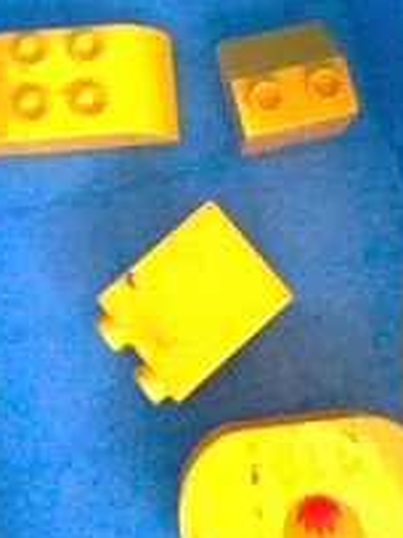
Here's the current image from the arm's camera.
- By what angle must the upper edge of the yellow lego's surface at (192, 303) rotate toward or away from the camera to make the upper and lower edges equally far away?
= turn it toward the camera by 2 degrees
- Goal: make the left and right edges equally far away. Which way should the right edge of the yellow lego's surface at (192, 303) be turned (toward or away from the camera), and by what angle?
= turn it away from the camera by 1 degree
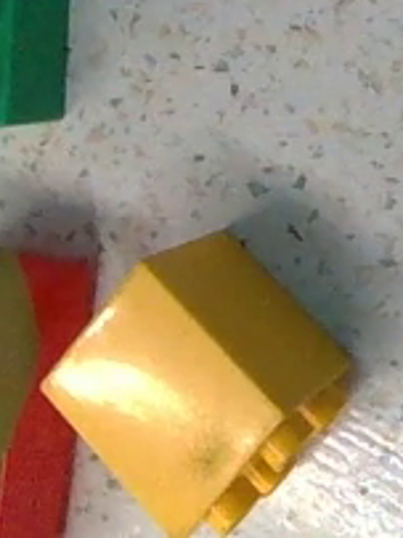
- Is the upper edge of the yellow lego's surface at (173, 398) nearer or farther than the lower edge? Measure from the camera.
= nearer
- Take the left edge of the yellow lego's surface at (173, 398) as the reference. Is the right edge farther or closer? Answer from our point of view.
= closer
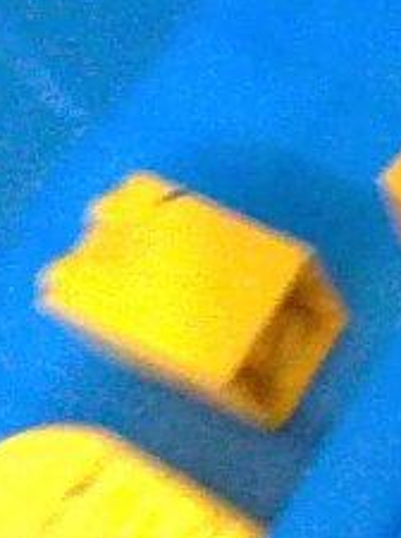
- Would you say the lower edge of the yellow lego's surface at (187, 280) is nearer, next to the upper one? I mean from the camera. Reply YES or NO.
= YES
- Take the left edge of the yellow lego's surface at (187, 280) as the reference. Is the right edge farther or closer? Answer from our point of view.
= closer
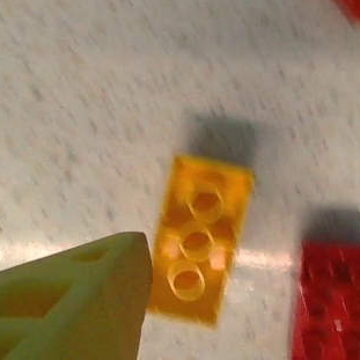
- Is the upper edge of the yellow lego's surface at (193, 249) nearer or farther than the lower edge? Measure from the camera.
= nearer
